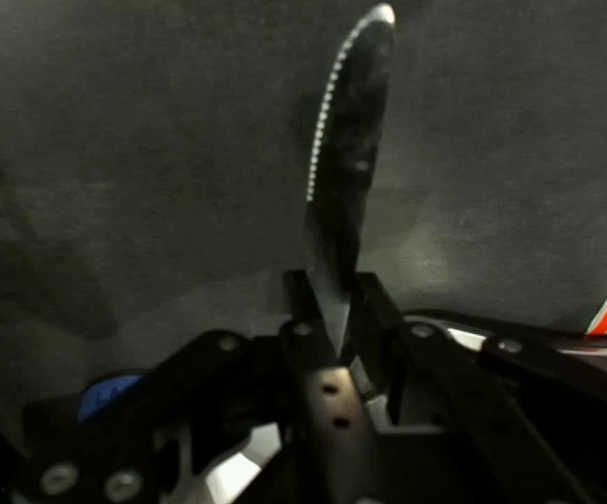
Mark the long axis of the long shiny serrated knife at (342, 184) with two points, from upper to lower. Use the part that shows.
(368, 3) and (319, 348)

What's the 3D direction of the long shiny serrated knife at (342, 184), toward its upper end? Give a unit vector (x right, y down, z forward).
[0.07, -0.76, -0.64]

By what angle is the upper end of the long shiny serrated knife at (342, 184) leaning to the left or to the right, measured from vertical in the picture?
8° right

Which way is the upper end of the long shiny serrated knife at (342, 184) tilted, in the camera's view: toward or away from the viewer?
Toward

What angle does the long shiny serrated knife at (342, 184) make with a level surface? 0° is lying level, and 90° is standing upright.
4°

